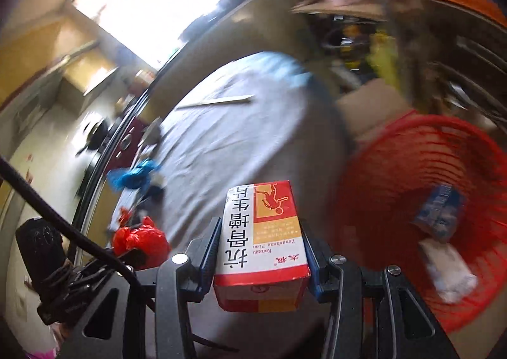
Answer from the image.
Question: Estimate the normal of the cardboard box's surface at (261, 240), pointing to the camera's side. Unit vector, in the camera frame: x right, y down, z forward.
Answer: x=-0.14, y=-0.81, z=-0.57

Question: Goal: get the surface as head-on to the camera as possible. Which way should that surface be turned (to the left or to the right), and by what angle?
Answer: turn it right by 8°

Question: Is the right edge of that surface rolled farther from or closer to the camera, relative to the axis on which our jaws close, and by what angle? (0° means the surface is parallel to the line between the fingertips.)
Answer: closer by 8°

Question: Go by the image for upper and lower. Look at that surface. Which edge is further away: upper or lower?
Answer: upper

